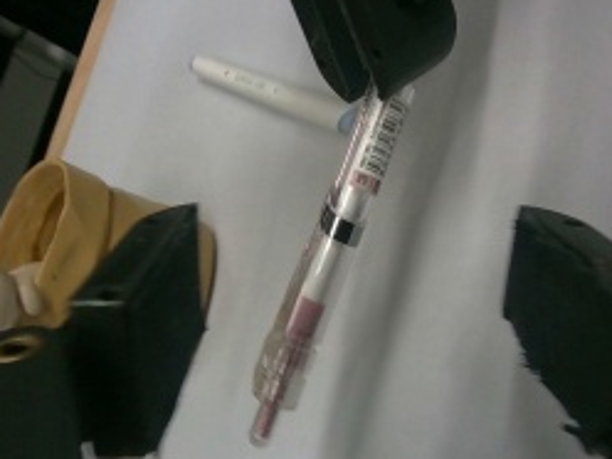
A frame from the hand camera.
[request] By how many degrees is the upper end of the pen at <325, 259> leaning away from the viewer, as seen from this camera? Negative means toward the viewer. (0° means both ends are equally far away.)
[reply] -5
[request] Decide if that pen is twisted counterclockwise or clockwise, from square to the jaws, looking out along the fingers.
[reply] clockwise
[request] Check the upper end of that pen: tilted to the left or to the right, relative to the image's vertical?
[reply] to the right
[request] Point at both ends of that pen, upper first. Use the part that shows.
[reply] <398, 82> and <249, 441>
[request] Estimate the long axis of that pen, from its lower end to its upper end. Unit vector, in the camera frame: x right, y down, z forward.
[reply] (0.38, -0.92, -0.03)
